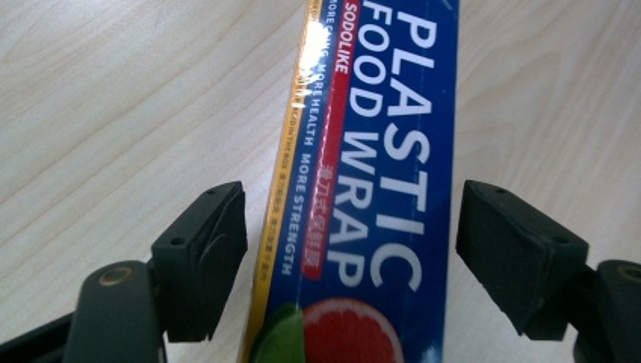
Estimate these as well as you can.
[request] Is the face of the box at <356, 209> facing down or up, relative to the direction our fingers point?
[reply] Up
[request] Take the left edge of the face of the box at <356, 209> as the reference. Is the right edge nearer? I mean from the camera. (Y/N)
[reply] N
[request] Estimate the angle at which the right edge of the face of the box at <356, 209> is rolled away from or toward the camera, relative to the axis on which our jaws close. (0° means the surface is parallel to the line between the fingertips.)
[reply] 8 degrees away
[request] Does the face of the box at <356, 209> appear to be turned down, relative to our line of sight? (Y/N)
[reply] N
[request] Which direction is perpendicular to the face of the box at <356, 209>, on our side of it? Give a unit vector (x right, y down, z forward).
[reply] (0.13, -0.23, -0.96)
